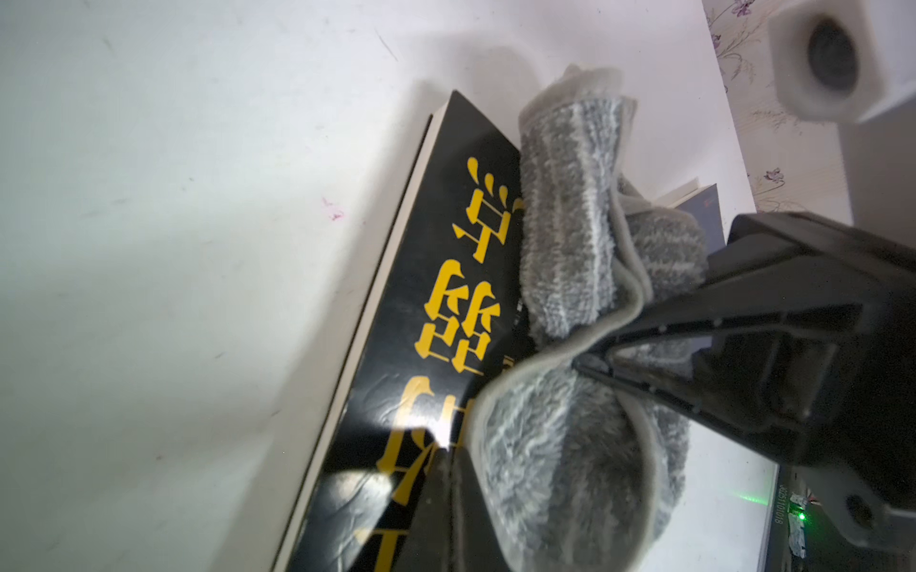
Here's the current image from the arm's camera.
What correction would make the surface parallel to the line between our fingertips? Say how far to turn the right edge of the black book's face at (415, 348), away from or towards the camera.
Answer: Turn it towards the camera by 33°.
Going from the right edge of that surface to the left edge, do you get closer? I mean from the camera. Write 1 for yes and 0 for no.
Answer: 1
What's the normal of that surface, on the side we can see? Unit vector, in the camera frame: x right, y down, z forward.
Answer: x=0.56, y=-0.07, z=-0.83
